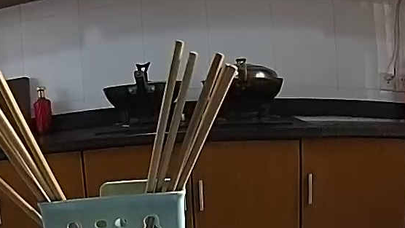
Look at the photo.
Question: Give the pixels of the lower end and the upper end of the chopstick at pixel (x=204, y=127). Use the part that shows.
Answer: (x=177, y=191) and (x=232, y=65)

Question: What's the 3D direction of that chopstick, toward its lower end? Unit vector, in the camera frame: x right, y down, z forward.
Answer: x=-0.37, y=0.88, z=0.29

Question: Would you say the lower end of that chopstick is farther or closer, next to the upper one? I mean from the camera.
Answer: Farther

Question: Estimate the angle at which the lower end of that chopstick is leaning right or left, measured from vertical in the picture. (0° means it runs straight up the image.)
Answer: Left by 23 deg

